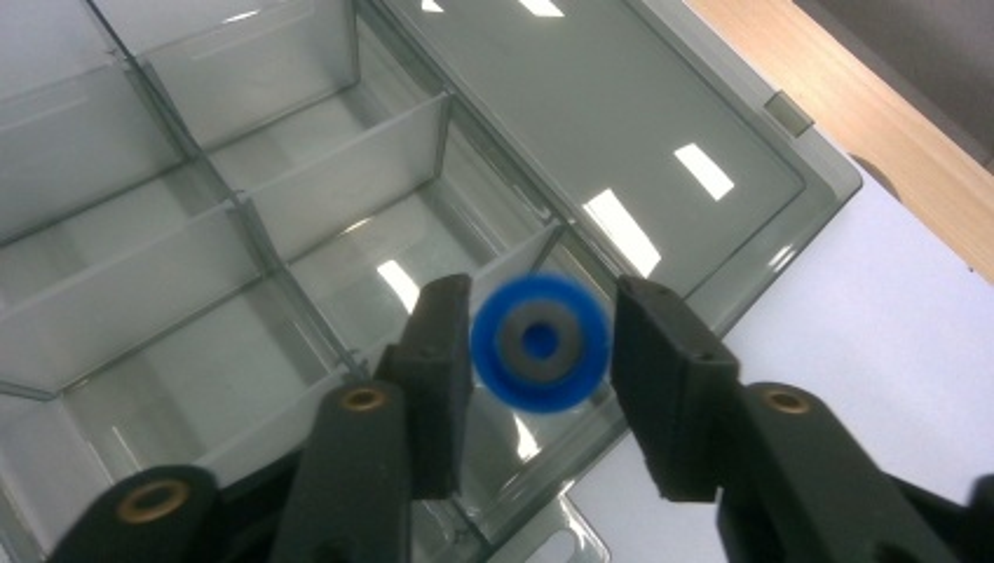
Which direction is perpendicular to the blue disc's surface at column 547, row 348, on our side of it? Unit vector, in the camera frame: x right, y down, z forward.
x=0.00, y=0.00, z=-1.00
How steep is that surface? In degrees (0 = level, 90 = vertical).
24°.
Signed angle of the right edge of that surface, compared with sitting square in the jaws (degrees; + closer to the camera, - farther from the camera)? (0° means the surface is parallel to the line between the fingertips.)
1
